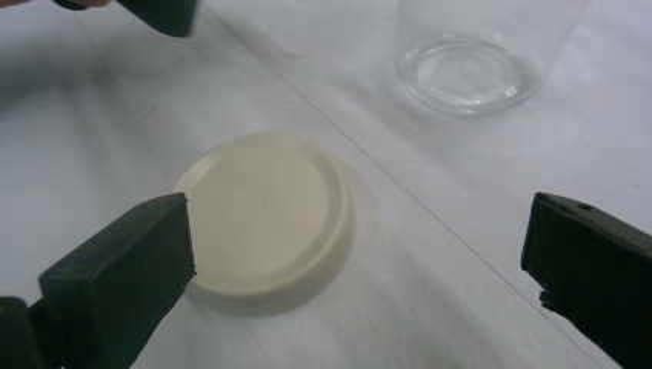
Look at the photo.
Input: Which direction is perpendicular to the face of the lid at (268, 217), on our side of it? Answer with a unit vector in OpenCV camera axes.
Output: (-0.10, -0.55, -0.83)
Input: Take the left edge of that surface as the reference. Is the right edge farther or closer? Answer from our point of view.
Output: closer
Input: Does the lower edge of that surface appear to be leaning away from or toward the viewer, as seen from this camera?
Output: toward the viewer
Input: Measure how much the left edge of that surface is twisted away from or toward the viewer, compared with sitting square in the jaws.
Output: 6° away from the viewer
